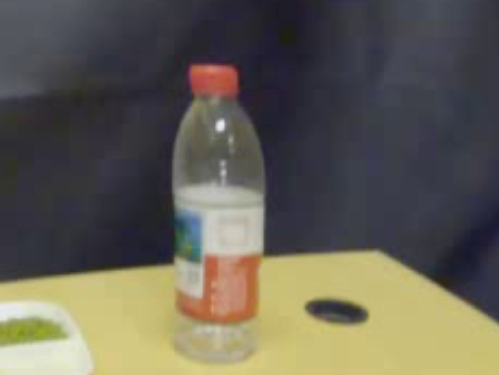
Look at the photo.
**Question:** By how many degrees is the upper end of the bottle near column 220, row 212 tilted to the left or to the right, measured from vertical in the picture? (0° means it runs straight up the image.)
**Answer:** 0 degrees

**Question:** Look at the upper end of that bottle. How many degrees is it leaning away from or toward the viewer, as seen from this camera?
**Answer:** Toward the viewer by 6 degrees

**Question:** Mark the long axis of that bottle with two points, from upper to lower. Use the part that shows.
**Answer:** column 213, row 65 and column 213, row 361

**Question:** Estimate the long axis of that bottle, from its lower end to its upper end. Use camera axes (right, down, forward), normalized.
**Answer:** x=0.04, y=-1.00, z=-0.05

